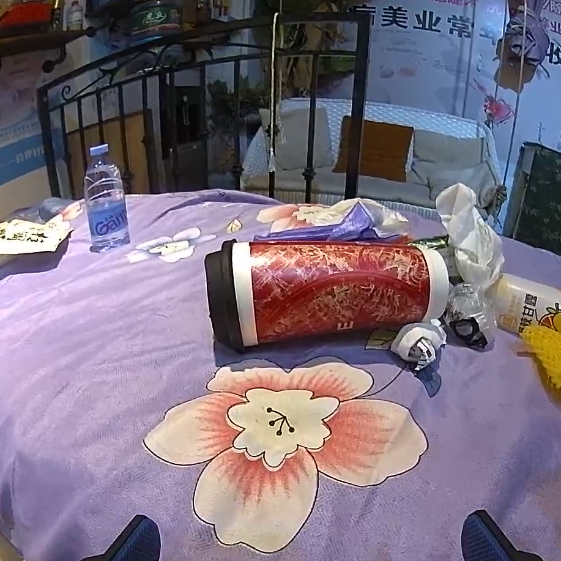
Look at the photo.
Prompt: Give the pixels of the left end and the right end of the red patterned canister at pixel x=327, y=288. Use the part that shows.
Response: x=207, y=303 and x=447, y=282

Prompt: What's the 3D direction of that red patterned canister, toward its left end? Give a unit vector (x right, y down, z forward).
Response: (-0.99, 0.10, -0.09)

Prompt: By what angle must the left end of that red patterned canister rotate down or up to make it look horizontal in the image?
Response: Turn it 5 deg up.

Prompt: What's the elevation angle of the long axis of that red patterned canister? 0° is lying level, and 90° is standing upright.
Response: 2 deg.

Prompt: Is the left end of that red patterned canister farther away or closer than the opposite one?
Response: Closer.

